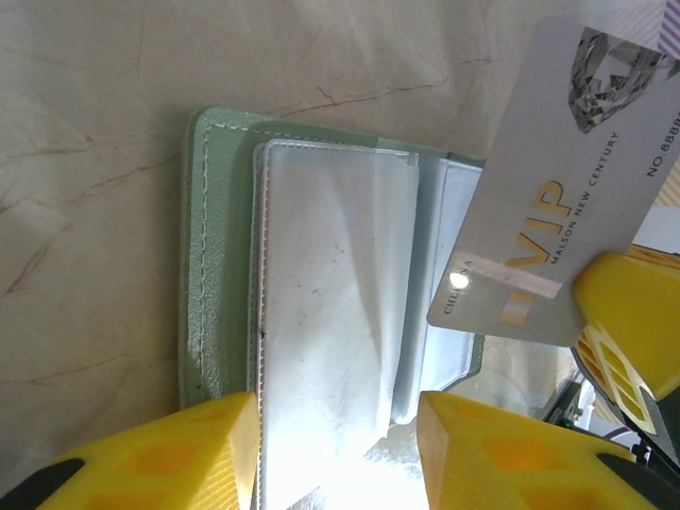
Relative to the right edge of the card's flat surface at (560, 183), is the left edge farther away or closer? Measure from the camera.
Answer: Closer
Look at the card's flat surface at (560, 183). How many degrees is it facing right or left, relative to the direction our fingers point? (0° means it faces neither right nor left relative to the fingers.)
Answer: 5° right
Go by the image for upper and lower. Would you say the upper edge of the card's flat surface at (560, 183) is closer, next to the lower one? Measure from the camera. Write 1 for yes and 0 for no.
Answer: 1
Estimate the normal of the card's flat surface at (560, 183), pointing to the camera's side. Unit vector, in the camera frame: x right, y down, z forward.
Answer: [0.10, 0.41, -0.91]
